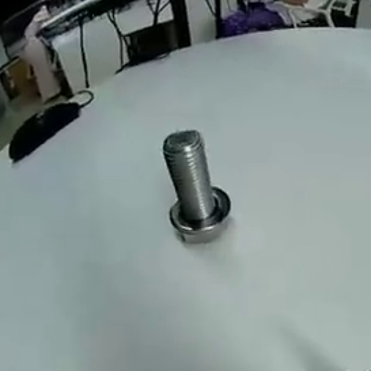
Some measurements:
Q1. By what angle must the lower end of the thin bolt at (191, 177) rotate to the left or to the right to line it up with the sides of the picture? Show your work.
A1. Ends: lower (201, 223); upper (182, 131)
Result: Turn it 12° to the left.

